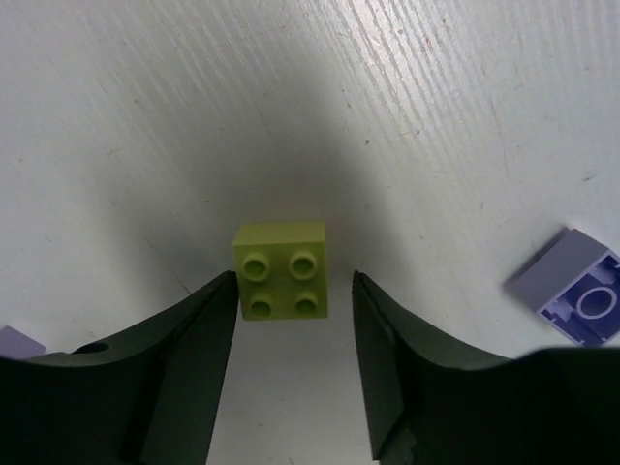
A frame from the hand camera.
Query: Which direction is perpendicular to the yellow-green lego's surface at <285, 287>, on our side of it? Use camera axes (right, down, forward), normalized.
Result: x=-0.05, y=0.33, z=-0.94
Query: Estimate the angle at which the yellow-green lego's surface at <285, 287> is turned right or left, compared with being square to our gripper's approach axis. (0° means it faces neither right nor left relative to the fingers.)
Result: left by 3 degrees
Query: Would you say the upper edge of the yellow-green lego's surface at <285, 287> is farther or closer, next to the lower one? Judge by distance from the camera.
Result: closer
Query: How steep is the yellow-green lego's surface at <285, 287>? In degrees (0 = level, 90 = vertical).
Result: 4 degrees
